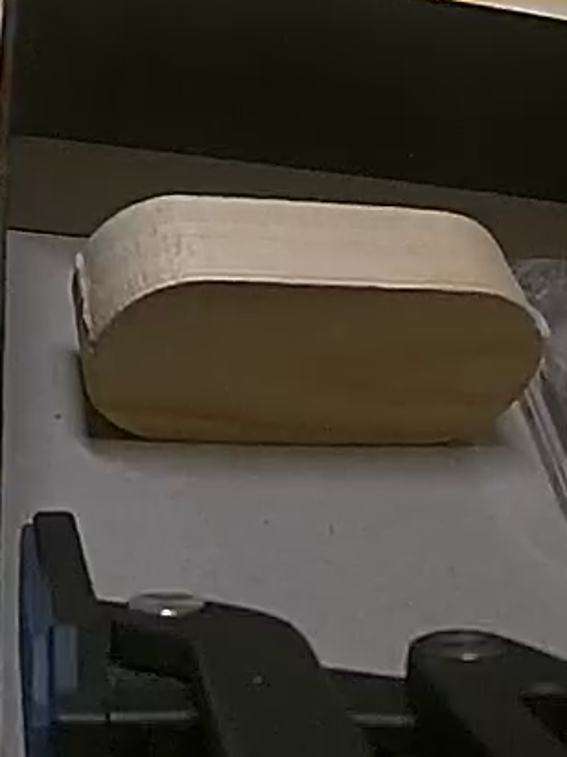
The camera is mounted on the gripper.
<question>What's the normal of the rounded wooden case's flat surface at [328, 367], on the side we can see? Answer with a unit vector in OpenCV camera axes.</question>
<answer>(0.22, 0.67, -0.71)</answer>
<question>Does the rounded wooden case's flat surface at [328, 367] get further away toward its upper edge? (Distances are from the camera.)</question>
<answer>no</answer>
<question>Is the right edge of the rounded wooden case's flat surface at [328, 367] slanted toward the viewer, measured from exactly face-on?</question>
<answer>no</answer>
